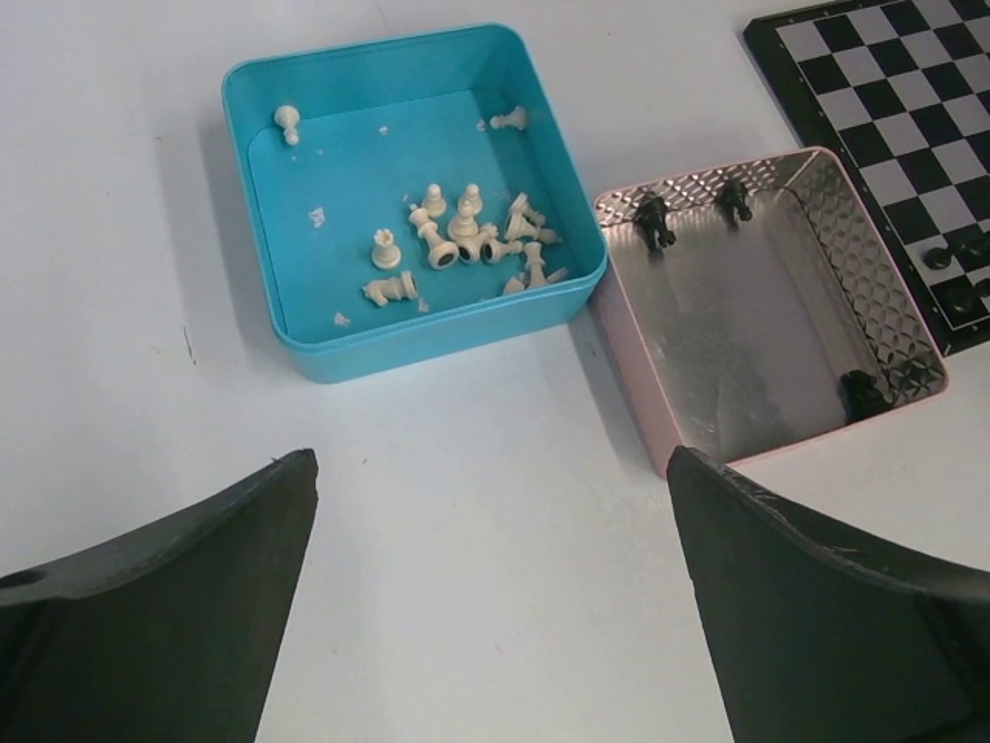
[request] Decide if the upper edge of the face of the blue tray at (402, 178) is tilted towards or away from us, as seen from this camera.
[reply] away from us
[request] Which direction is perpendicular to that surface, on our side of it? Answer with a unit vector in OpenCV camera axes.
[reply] [0.09, -0.31, -0.95]
